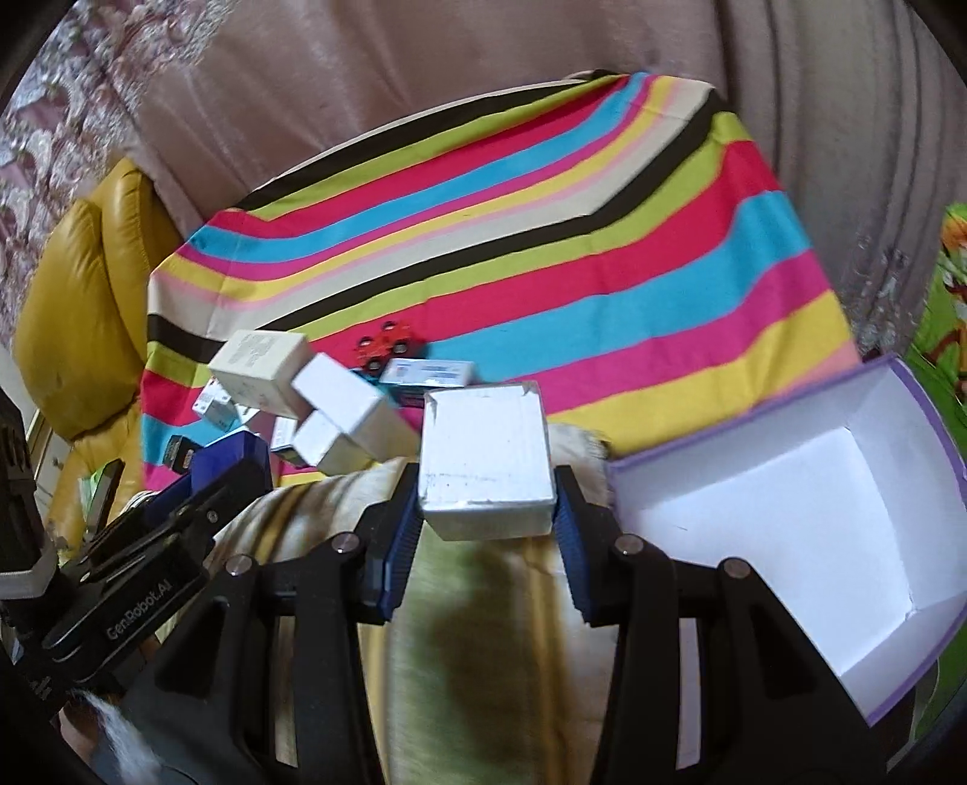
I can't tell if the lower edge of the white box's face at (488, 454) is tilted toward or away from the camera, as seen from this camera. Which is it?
Toward.
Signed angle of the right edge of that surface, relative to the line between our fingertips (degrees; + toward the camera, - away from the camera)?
5
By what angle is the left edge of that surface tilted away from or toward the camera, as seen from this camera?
5° away.
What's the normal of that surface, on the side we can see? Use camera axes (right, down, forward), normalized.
x=-0.09, y=-0.62, z=-0.78
